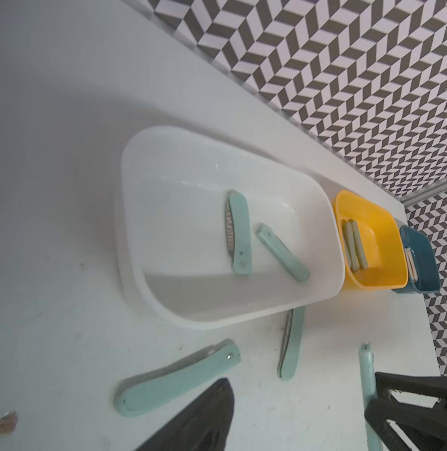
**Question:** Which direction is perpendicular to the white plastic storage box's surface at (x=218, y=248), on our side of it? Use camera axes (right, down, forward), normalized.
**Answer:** [0.49, -0.32, -0.81]

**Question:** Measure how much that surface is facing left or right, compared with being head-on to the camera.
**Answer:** right by 29 degrees

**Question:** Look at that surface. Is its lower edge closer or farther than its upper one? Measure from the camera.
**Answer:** closer

